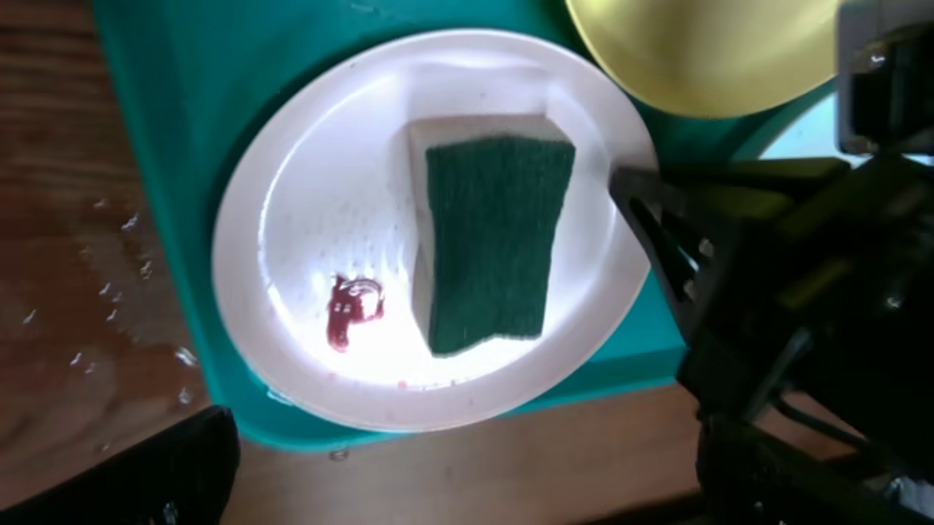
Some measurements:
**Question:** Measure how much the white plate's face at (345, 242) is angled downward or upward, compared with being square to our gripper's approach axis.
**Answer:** Downward by 7°.

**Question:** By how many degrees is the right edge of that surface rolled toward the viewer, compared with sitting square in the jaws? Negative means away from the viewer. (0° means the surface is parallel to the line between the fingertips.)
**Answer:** -16

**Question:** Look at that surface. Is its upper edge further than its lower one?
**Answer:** No.

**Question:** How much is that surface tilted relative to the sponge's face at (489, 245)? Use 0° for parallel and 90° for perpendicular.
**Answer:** 2°.

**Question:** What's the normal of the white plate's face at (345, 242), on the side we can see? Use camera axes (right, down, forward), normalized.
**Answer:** (0.27, 0.52, -0.81)

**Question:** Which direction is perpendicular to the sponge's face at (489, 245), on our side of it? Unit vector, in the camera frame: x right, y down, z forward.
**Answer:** (0.29, 0.50, -0.82)

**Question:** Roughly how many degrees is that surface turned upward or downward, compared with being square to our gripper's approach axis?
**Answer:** Downward by 5°.

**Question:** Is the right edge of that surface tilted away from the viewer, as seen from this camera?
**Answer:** Yes.

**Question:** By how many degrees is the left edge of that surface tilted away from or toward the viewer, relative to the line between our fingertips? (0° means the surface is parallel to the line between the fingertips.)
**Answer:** Toward the viewer by 17°.

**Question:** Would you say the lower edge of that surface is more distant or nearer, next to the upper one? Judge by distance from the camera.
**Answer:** More distant.

